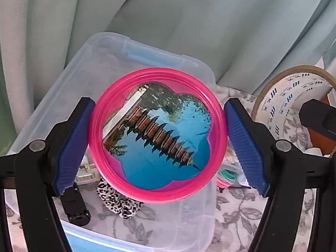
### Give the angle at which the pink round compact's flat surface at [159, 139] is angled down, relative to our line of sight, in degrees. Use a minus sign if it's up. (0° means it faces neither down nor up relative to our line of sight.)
-1

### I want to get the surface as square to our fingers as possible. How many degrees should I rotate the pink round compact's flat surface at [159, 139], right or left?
turn it left by 4 deg

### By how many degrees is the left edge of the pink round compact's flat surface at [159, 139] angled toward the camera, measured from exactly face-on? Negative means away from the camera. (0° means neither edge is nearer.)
3

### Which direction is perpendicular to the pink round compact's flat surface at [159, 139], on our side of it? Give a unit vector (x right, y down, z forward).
x=0.10, y=-0.08, z=-0.99

